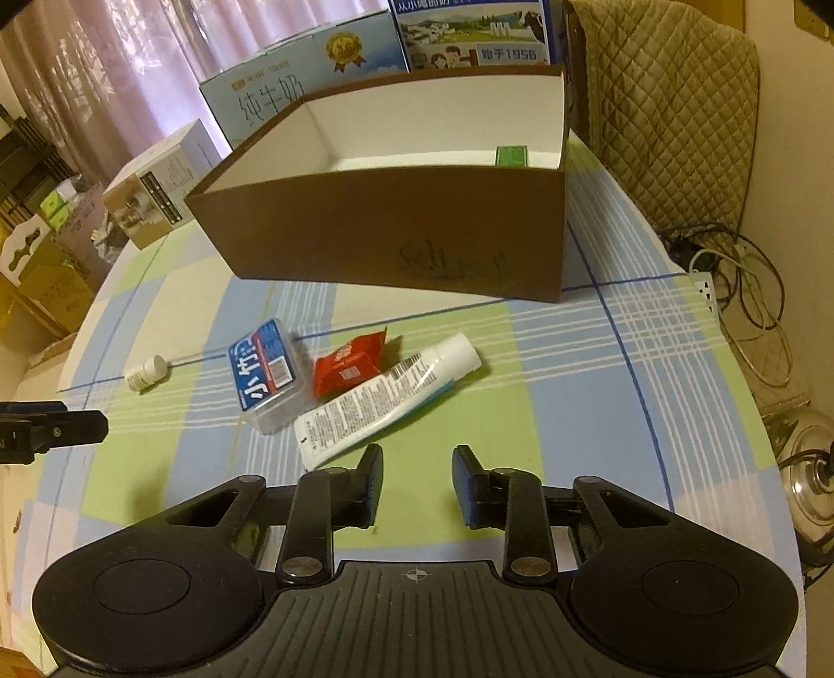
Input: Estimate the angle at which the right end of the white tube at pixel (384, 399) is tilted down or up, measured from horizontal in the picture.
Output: 31° up
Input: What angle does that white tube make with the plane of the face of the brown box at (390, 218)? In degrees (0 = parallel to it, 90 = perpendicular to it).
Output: 39°
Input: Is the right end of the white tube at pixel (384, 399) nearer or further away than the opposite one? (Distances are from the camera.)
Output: nearer
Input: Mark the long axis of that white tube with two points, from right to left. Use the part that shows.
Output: (473, 345) and (295, 452)
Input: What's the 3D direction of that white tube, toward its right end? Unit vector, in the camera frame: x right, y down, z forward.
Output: [0.84, -0.52, -0.10]
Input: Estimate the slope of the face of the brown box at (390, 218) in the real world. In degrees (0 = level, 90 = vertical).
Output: 89°
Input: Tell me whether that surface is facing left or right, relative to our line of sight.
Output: left
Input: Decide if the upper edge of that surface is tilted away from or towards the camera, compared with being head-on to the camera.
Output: towards
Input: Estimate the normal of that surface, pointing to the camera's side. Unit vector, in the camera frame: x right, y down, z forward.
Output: [-0.31, 0.81, -0.50]
